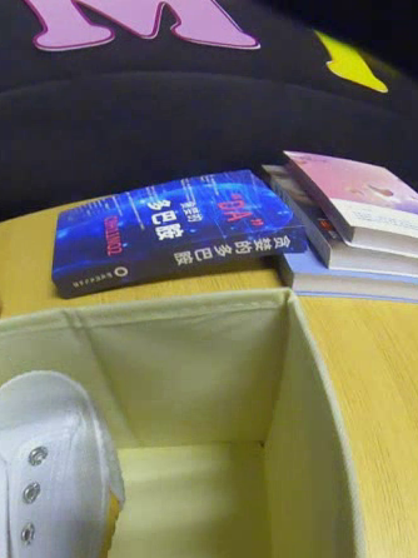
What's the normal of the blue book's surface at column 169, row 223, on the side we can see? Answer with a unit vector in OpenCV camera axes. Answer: x=-0.15, y=-0.73, z=-0.67
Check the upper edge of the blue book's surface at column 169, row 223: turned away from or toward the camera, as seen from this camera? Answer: away from the camera
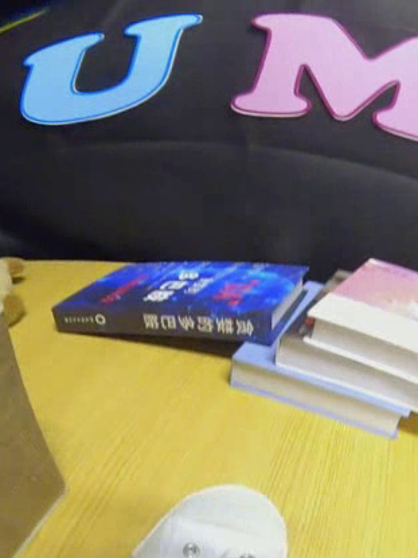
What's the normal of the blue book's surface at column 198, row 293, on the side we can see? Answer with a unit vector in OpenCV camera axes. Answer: x=-0.08, y=-0.94, z=-0.32
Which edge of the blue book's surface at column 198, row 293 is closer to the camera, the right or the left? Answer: the right edge
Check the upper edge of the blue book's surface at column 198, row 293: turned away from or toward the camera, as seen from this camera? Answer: away from the camera
